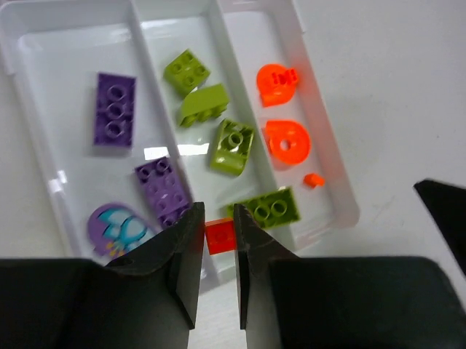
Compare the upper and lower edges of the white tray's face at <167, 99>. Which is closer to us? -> Lower.
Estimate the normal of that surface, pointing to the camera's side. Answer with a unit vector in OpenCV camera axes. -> (0.32, -0.12, -0.94)
